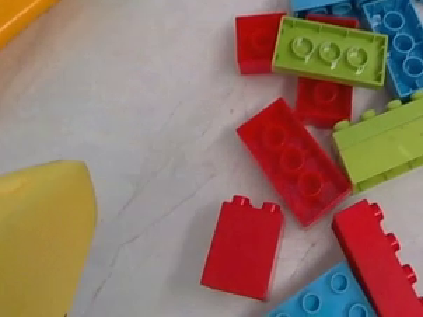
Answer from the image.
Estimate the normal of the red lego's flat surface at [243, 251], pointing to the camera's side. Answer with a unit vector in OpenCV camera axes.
(-0.15, -0.25, -0.96)
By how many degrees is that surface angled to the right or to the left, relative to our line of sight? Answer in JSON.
{"direction": "left", "degrees": 6}
